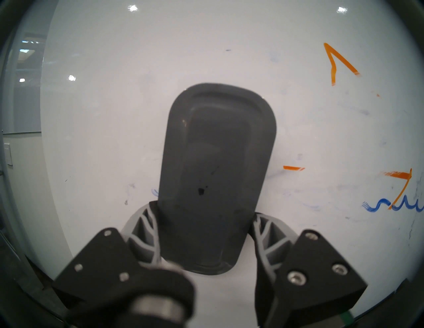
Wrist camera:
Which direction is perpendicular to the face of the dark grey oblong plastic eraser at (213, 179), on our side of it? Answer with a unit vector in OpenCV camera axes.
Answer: x=-0.05, y=0.19, z=-0.98
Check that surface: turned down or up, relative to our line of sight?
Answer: Down.
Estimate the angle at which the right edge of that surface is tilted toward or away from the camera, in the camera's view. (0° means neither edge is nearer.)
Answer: 3° toward.
